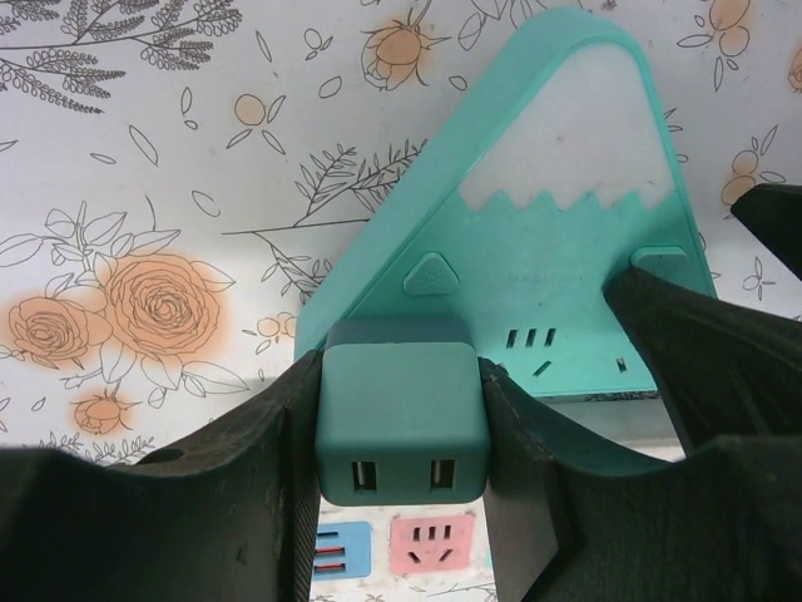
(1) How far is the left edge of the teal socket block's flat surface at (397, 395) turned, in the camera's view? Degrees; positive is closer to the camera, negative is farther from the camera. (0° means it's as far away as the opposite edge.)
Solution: -1
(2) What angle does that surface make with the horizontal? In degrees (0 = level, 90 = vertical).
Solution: 76 degrees
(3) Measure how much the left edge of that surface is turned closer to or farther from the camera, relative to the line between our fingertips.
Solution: 0 degrees
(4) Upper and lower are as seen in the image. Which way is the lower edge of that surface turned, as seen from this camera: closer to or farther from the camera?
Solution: closer
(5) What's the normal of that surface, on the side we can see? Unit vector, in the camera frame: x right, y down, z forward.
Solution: x=-0.01, y=-0.76, z=-0.65
